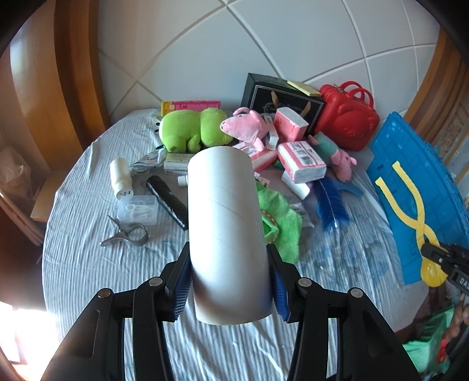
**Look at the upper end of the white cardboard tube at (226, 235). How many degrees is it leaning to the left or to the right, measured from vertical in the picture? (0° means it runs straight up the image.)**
Left by 8°.

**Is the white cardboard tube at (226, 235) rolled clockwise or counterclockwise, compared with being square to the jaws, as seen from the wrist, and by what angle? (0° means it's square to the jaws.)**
CCW by 10°.

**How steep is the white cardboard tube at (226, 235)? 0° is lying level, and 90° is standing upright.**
11°.

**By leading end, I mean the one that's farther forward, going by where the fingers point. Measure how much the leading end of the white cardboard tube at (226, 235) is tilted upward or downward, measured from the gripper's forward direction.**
Up by 53°.

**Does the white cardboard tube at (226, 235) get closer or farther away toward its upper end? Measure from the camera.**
Farther away.

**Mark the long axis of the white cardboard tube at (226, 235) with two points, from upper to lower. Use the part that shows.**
(214, 146) and (239, 323)

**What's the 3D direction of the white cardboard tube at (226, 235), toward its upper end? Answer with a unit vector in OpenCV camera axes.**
(-0.15, -0.90, 0.41)

